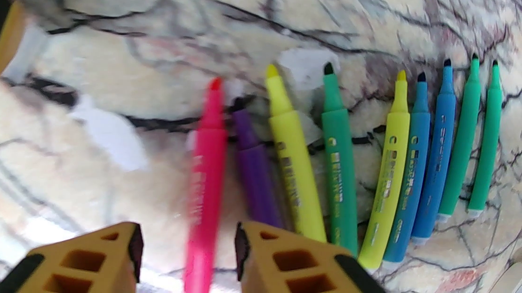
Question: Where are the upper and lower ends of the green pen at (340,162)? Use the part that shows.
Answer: (325,63) and (344,258)

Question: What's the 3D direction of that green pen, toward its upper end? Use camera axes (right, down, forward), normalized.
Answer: [-0.13, -0.99, -0.02]

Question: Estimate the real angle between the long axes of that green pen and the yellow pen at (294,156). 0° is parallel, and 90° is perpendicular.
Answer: 7°

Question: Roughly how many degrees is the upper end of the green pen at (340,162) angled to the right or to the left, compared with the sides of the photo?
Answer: left by 5°

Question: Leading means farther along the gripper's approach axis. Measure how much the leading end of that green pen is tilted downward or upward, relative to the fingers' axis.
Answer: up by 46°

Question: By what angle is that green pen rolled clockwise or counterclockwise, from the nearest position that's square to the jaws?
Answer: CCW by 7°

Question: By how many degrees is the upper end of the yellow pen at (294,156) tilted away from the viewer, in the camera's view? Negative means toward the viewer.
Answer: -6

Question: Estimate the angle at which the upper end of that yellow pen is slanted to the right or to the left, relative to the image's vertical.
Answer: left by 13°

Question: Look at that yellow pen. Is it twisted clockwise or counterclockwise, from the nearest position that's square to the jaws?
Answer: CCW

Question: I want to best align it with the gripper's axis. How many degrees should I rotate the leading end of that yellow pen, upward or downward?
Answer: turn it down by 45°

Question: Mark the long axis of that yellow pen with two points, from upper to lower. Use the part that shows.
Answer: (269,65) and (312,245)

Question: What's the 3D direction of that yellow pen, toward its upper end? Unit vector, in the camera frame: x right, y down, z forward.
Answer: [-0.25, -0.97, -0.04]

